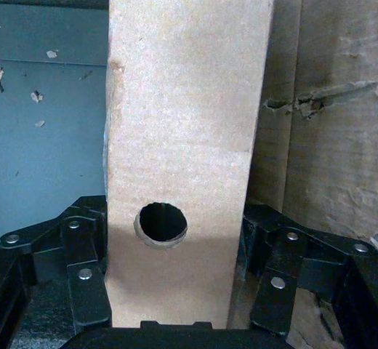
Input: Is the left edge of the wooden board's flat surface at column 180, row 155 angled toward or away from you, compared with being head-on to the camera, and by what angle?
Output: 5 degrees toward me
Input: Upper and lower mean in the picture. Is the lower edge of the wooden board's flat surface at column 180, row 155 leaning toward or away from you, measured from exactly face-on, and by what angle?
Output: 6 degrees away from me
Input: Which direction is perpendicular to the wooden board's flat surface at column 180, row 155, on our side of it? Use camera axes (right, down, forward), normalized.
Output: (0.11, 0.17, -0.98)
